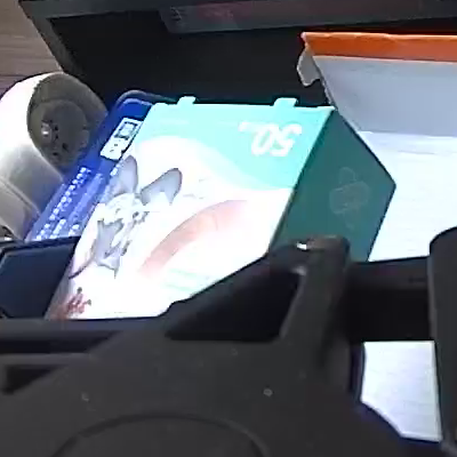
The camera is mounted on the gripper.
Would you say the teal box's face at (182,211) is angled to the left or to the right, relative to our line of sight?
left
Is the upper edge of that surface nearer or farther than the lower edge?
farther
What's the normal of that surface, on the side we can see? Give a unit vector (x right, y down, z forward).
x=-0.61, y=-0.51, z=-0.60
